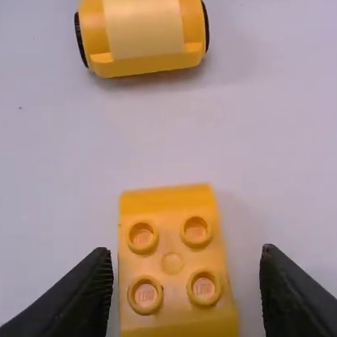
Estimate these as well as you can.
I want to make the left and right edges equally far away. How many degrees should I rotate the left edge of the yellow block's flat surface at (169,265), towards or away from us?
turn it 1° towards us
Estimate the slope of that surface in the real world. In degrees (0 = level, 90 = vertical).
5°
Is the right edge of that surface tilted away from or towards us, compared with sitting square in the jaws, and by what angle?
2° away
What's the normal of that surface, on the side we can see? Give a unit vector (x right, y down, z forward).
(-0.02, -0.41, -0.91)
